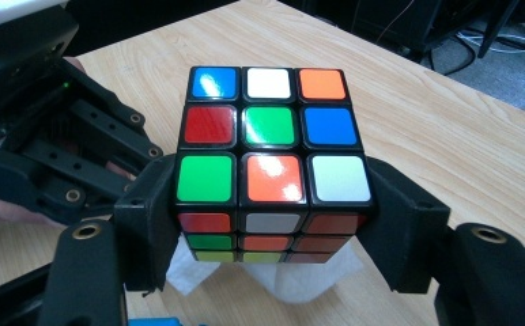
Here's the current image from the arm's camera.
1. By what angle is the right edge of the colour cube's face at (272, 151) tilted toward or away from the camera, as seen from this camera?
Away by 7 deg.
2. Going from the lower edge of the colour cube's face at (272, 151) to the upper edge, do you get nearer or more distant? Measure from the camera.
More distant.
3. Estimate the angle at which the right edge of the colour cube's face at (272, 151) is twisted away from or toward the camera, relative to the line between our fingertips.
Toward by 1 deg.
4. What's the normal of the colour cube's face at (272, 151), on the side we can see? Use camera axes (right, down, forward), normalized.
x=0.07, y=-0.53, z=-0.85
